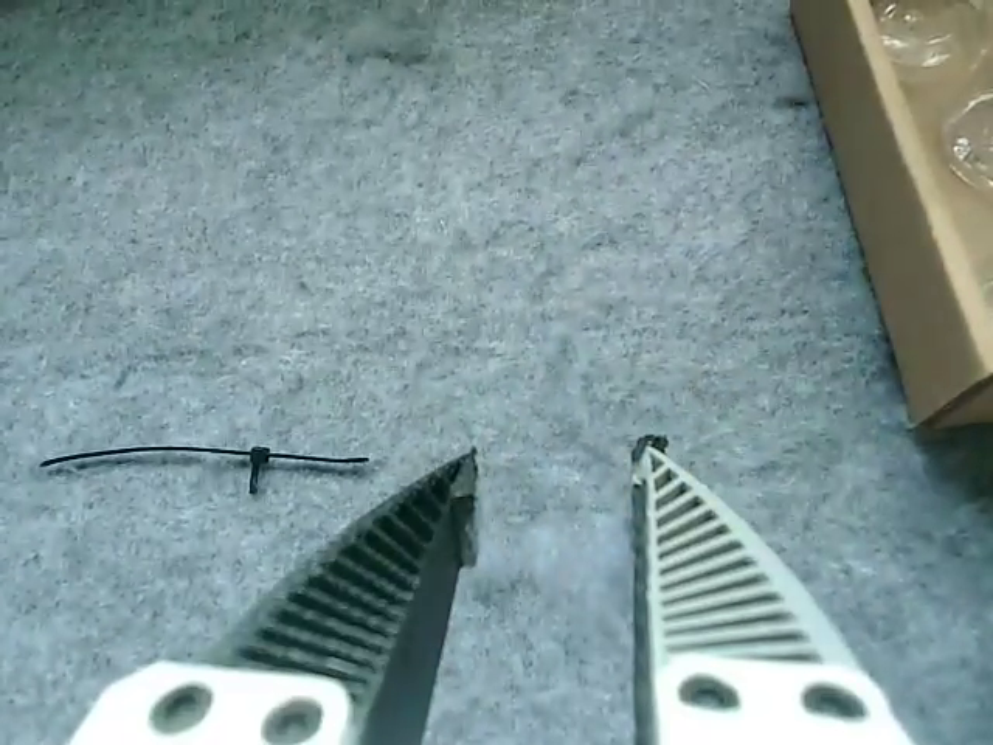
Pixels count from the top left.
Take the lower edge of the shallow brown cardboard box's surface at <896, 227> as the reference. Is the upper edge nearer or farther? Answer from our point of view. Nearer.
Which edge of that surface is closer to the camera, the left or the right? The right edge.
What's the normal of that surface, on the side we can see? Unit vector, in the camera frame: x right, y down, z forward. x=-0.98, y=0.14, z=0.15
